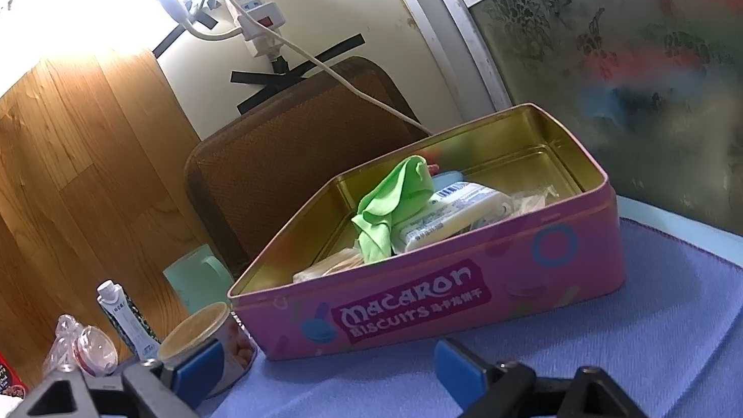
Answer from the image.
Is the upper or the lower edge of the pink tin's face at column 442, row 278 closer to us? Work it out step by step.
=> Normal (right, down, forward): x=-0.22, y=0.42, z=-0.88
Result: upper
